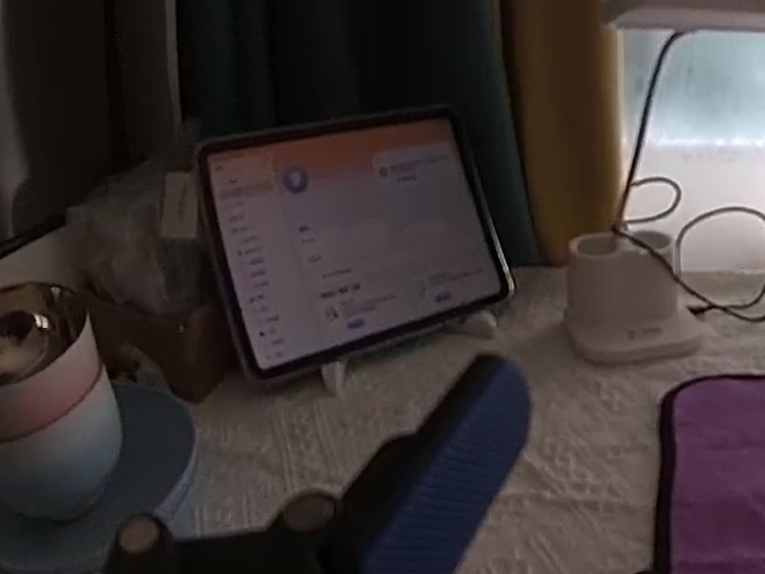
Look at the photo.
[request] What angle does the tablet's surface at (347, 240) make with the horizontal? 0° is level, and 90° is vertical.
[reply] 64 deg
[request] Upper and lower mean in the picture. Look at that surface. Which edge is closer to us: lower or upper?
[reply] The lower edge
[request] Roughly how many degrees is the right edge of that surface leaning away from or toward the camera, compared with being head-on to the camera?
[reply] Away from the camera by 17 deg
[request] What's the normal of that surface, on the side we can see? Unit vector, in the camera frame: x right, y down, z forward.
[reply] x=0.32, y=-0.16, z=-0.93
